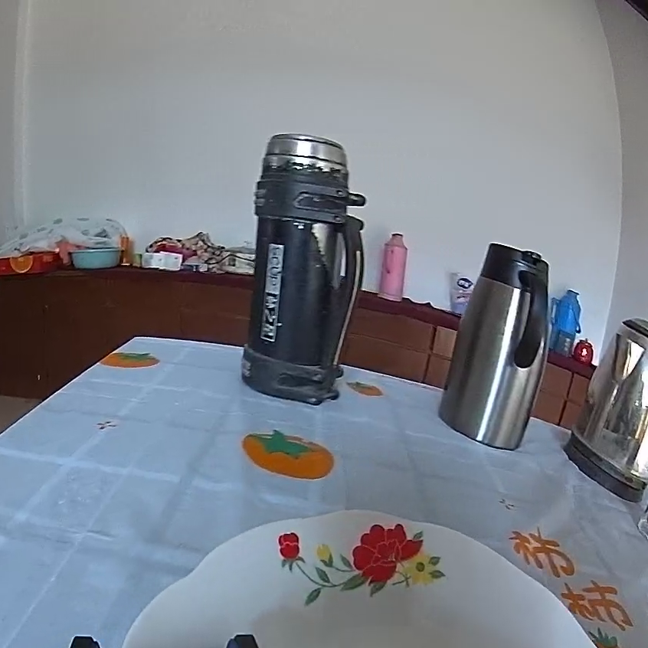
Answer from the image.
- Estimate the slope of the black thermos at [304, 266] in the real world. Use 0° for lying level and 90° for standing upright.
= 87°
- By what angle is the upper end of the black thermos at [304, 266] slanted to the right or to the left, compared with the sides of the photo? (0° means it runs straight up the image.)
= 3° to the right
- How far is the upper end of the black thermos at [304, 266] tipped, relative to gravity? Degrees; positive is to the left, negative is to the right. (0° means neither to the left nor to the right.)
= 2
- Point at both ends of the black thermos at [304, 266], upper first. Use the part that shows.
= [307, 133] and [293, 402]
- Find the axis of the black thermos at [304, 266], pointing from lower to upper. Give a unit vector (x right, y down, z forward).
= x=0.11, y=-0.98, z=-0.14
